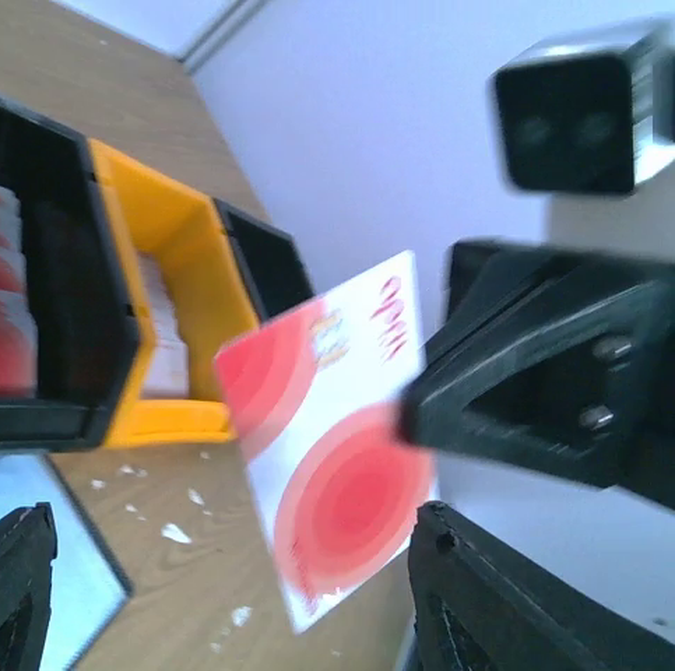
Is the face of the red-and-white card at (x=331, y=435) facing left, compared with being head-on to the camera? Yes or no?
No.
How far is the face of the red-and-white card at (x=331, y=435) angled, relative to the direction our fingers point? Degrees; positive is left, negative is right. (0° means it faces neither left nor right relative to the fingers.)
-26
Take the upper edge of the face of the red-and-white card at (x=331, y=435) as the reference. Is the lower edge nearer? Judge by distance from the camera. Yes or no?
No.
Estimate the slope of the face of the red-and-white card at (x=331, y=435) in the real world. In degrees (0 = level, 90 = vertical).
52°.
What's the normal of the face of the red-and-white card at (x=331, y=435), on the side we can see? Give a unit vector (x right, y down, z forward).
[0.59, 0.28, -0.75]
